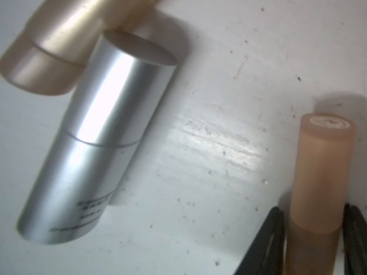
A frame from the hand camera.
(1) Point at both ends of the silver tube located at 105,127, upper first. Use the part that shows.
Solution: 143,37 and 55,243
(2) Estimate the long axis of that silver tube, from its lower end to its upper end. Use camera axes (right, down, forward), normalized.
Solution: [0.33, -0.79, -0.51]
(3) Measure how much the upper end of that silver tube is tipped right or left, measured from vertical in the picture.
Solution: 23 deg right
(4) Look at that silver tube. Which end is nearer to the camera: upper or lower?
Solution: the upper end
